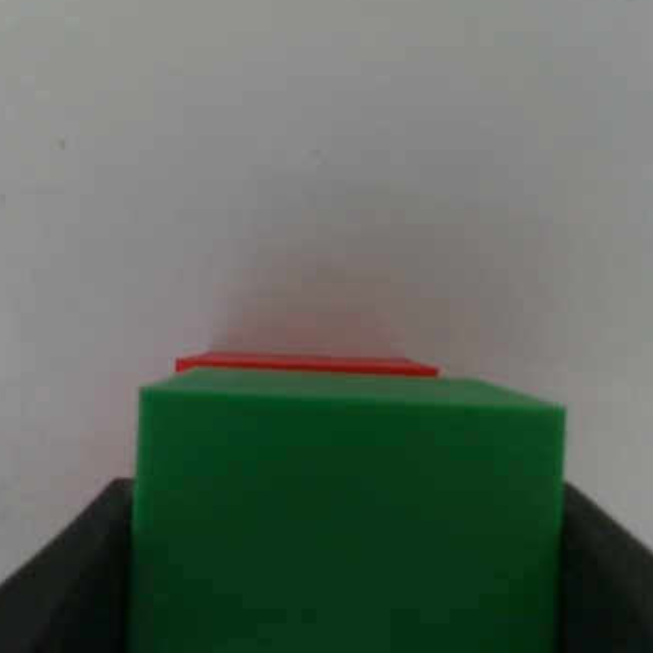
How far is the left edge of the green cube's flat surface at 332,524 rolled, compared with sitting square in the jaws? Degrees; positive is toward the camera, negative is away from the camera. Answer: 0
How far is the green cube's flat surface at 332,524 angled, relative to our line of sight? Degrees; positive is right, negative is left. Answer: 3
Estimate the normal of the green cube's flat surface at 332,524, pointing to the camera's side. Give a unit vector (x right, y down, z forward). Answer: (0.05, -0.05, -1.00)
